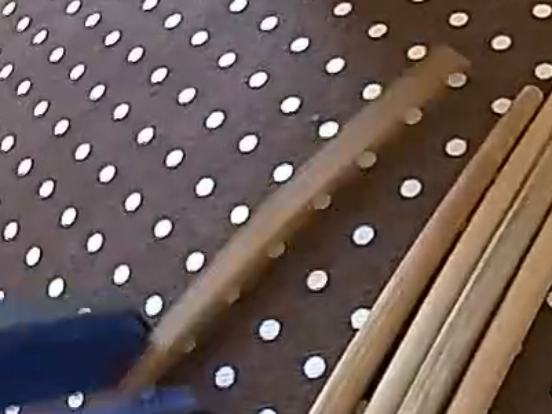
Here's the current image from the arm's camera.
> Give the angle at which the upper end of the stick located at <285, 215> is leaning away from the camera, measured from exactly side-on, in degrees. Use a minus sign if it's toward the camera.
6
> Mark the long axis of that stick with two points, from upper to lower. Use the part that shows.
<456, 52> and <130, 392>
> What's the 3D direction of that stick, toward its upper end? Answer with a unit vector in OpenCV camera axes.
[0.70, -0.71, 0.10]
